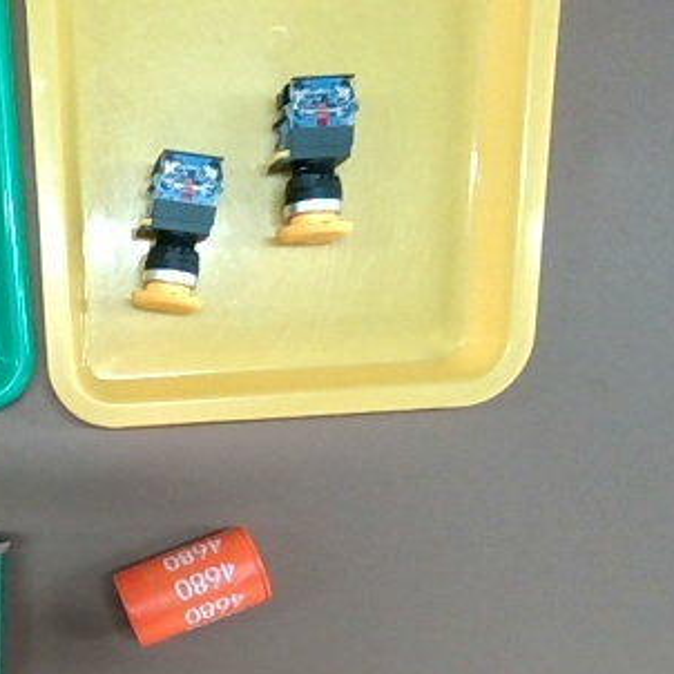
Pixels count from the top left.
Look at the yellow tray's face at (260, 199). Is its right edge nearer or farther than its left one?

farther

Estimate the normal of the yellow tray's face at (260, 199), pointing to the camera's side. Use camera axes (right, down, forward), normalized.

[0.33, 0.02, -0.94]

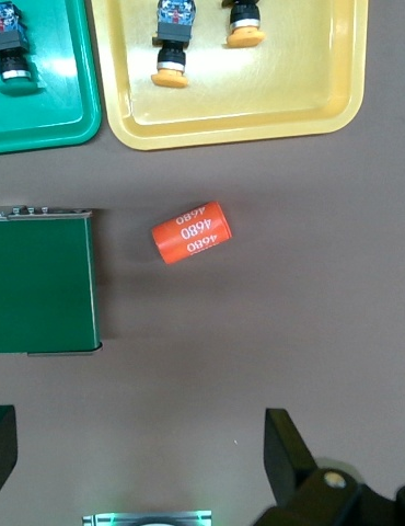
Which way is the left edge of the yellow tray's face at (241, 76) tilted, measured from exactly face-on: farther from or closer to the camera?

closer

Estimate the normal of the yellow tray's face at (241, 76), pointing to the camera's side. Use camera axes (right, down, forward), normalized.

[0.09, 0.33, -0.94]

